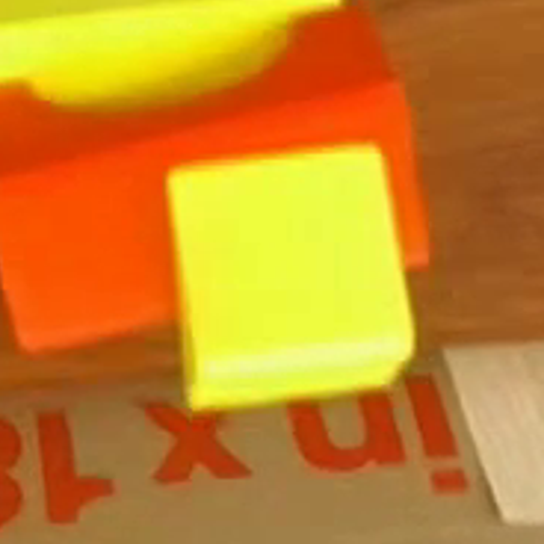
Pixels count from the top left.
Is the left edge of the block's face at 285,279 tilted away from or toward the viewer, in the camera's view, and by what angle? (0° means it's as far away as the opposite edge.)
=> toward the viewer by 3°
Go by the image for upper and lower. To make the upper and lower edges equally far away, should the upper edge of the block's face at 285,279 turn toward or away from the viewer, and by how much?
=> turn it toward the viewer by 3°
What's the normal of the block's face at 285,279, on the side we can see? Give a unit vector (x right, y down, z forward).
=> (0.04, -0.06, -1.00)
